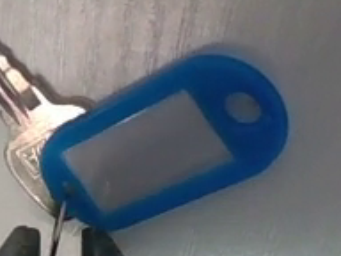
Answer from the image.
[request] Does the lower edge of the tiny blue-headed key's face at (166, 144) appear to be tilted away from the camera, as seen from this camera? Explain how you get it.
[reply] Normal (right, down, forward): (-0.37, 0.43, -0.82)
Result: yep
